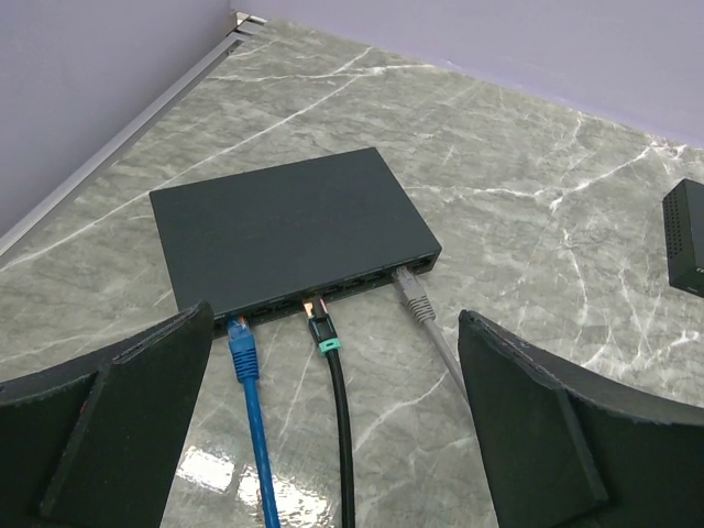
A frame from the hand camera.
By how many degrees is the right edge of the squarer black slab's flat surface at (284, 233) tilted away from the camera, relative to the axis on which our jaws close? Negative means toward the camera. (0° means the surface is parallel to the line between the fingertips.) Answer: 7
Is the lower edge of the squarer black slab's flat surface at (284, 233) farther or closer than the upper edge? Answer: closer
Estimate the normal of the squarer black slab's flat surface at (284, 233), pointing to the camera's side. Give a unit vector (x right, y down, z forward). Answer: x=0.13, y=-0.58, z=-0.81
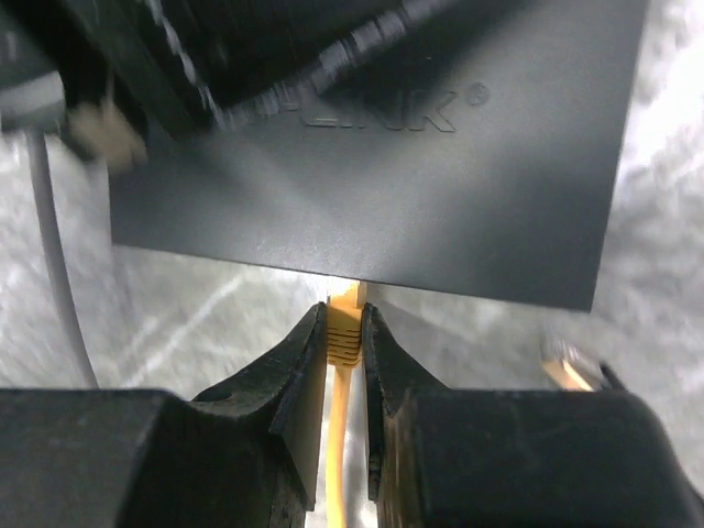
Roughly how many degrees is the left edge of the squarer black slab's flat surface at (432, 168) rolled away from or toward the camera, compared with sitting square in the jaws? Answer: 9 degrees away
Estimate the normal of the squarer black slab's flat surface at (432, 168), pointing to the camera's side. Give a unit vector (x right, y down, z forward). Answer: x=-0.19, y=0.18, z=-0.97
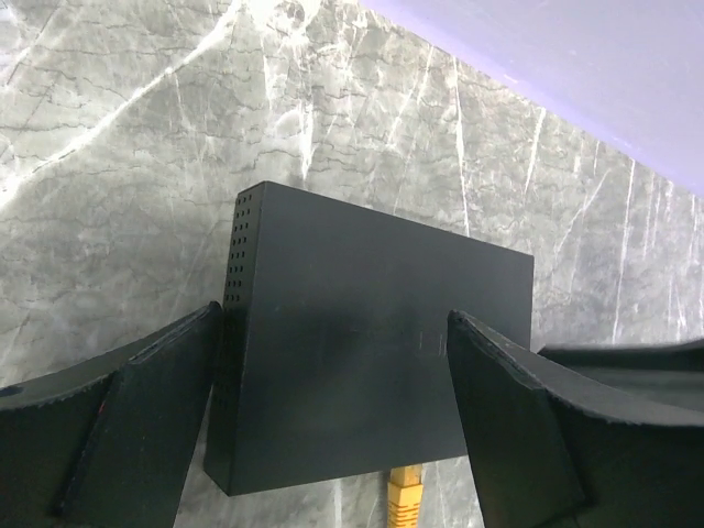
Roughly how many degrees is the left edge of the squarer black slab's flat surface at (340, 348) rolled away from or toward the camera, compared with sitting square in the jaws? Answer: 37 degrees toward
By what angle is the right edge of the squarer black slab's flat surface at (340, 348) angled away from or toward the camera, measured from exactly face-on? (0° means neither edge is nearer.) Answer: 35 degrees away
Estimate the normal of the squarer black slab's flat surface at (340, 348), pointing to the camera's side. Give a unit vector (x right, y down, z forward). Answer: x=0.60, y=-0.05, z=-0.80
